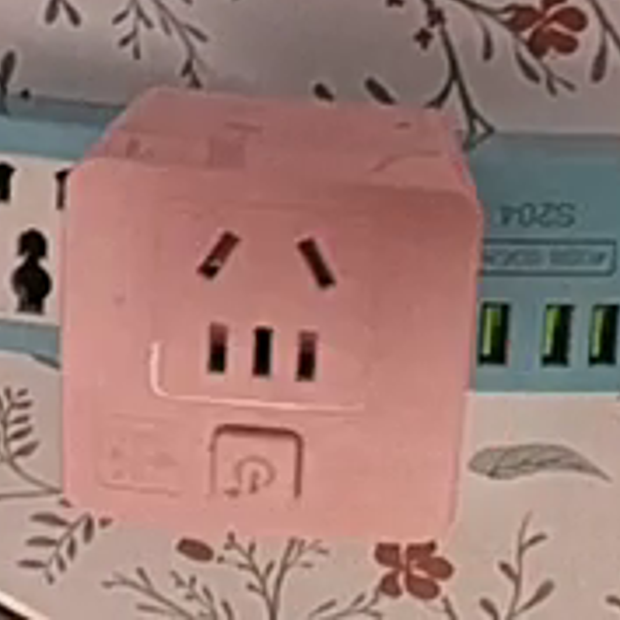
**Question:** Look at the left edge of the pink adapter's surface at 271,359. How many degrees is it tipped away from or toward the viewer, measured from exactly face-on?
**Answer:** away from the viewer by 5°

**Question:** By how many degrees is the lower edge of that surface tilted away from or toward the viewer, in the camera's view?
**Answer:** away from the viewer by 19°

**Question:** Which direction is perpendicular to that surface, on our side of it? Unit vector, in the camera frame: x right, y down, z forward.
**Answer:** x=-0.05, y=0.29, z=-0.96

